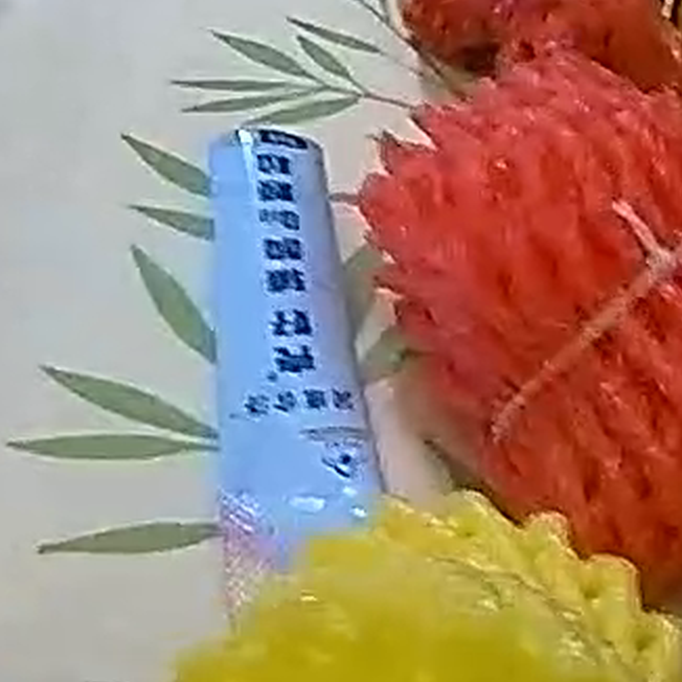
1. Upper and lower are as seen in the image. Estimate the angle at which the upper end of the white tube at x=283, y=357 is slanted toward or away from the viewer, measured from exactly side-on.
away from the viewer by 36°
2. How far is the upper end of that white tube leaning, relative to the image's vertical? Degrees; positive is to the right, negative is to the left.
-5
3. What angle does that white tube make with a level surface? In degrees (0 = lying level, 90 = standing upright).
9°
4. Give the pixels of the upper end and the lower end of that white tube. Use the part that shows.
x=263, y=127 and x=305, y=586
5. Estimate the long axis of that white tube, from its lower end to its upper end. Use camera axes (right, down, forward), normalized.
(-0.10, -0.81, 0.58)
